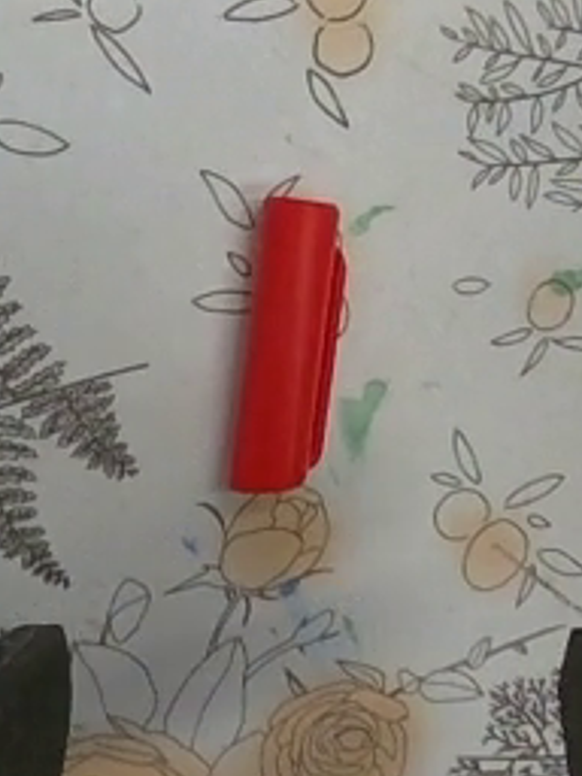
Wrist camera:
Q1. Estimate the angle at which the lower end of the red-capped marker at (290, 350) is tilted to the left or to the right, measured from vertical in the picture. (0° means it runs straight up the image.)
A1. 8° to the left

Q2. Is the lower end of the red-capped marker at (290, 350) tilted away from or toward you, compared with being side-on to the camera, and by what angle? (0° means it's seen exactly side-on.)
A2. 3° away from me

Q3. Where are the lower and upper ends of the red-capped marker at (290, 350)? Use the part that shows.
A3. (270, 496) and (310, 201)

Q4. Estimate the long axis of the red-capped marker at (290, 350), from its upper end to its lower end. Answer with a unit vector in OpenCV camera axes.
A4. (-0.14, 0.99, 0.09)

